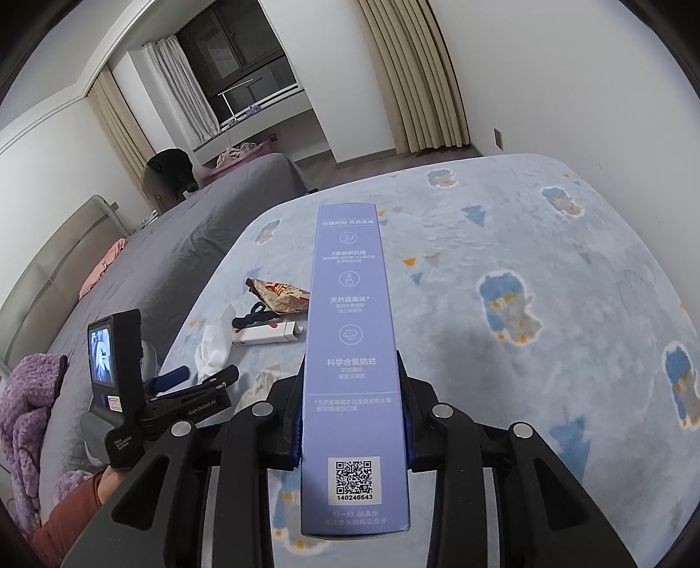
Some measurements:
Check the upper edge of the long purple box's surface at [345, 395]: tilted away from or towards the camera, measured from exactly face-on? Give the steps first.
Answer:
Normal (right, down, forward): (-0.02, -0.66, -0.75)
Result: away from the camera
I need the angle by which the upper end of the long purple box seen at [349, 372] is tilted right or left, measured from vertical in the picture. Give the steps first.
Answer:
Ends: upper [343, 203]; lower [355, 537]
Result: 2 degrees left
